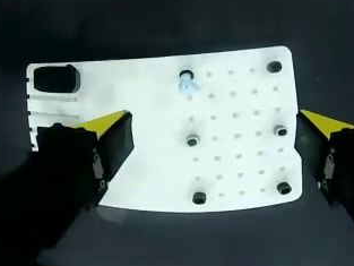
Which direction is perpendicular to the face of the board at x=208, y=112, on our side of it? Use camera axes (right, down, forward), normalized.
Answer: (-0.18, 0.17, -0.97)
